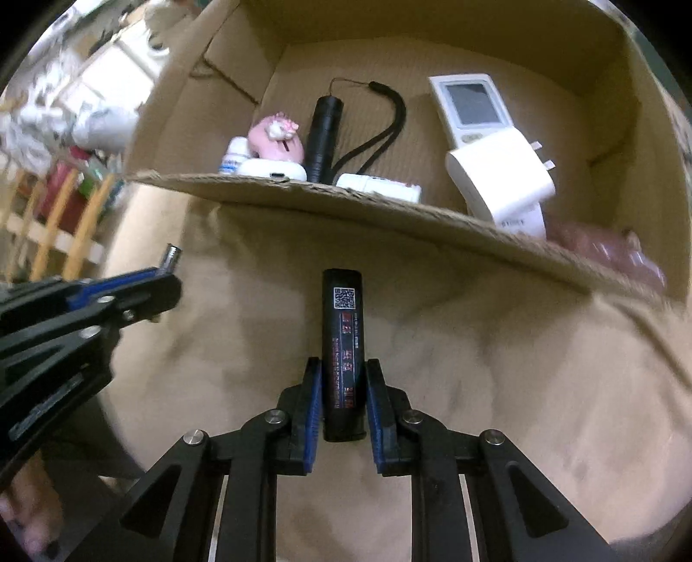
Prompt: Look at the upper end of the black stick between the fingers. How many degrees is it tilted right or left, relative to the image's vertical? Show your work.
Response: Ends: upper x=341, y=268; lower x=344, y=442
Result: Left by 1 degree

